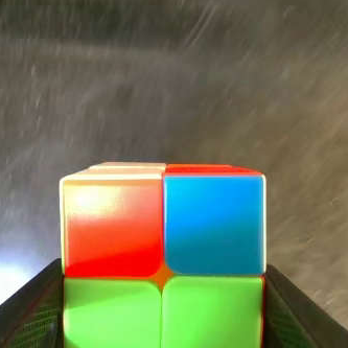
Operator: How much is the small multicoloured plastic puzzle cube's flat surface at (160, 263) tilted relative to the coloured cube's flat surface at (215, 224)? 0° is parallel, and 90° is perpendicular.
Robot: 3°
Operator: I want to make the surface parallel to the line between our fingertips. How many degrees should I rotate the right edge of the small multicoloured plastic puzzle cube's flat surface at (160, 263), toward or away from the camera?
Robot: turn it 4° toward the camera
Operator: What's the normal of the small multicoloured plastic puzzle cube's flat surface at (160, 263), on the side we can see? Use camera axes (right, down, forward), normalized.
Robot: [0.01, -0.02, -1.00]
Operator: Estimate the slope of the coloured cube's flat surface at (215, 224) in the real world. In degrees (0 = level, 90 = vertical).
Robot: 4°
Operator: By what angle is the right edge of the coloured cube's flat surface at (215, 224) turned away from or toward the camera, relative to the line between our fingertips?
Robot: 5° away
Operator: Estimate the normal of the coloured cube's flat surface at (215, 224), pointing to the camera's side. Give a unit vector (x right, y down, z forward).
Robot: [0.03, 0.03, -1.00]
